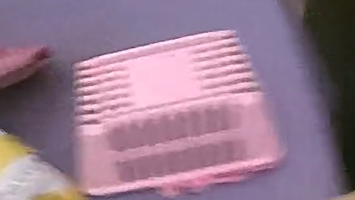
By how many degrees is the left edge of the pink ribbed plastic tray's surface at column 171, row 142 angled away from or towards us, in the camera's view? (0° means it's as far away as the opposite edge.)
8 degrees towards
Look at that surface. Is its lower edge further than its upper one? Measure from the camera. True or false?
true
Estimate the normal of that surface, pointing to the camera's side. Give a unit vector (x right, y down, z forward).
(0.13, 0.45, -0.88)
